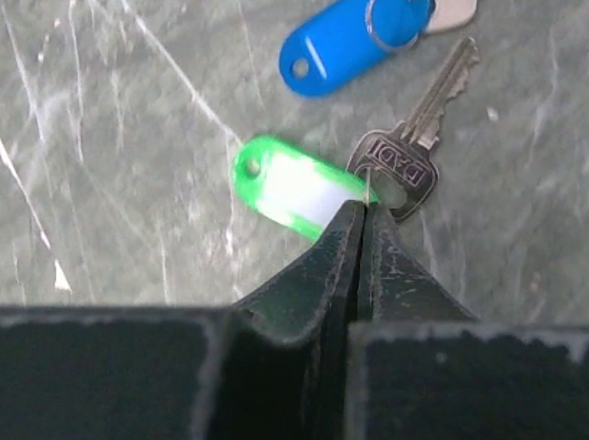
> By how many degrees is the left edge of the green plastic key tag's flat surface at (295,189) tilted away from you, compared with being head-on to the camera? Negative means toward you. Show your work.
Normal (right, down, forward): (-0.43, 0.13, -0.90)
Result: 25
